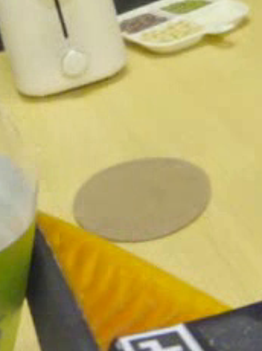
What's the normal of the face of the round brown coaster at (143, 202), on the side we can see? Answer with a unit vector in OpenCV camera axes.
(-0.12, -0.78, -0.62)
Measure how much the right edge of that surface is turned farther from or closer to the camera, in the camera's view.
8 degrees closer
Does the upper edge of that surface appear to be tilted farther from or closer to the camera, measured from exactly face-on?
farther
